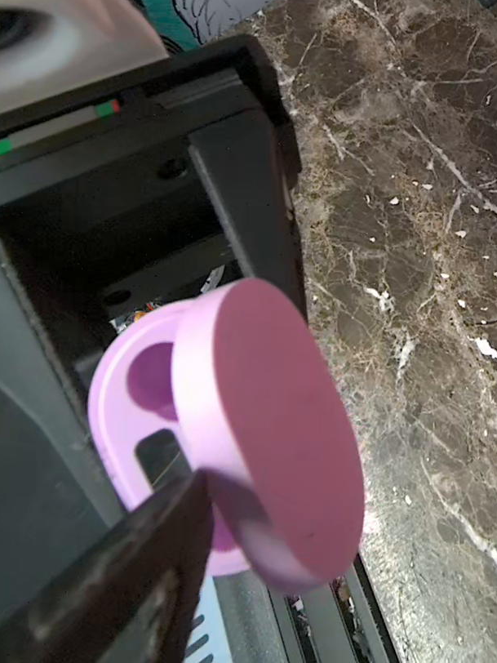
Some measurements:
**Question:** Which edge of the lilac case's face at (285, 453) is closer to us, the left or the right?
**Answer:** Left.

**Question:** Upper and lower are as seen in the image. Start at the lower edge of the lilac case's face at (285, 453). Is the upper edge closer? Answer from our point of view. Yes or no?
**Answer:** No.

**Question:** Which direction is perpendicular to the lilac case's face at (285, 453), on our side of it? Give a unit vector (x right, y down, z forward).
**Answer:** [0.72, -0.37, -0.58]

